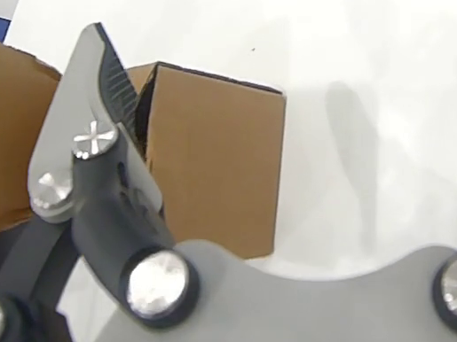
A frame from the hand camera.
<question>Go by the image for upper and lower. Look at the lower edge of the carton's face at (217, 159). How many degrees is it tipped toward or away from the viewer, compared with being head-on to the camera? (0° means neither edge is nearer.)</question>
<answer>away by 4 degrees</answer>
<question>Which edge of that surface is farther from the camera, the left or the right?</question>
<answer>right</answer>
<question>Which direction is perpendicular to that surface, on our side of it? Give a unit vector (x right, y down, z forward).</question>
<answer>[0.60, 0.07, -0.79]</answer>
